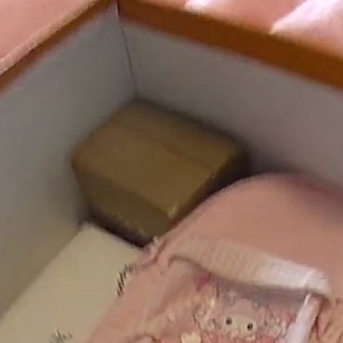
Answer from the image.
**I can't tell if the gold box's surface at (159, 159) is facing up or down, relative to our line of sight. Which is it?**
up

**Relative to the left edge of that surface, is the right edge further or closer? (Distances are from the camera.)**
closer

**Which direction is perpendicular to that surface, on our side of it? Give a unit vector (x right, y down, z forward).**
x=-0.19, y=-0.65, z=-0.73

